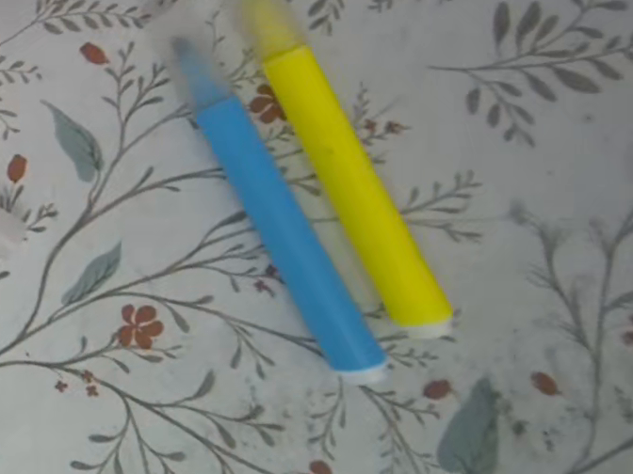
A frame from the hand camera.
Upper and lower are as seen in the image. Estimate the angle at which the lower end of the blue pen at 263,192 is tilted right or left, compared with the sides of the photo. Right by 29°.
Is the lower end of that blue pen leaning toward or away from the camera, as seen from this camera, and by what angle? Away by 6°.
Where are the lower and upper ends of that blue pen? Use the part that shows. 365,374 and 177,36
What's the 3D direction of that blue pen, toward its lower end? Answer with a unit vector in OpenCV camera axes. [0.40, 0.90, 0.17]
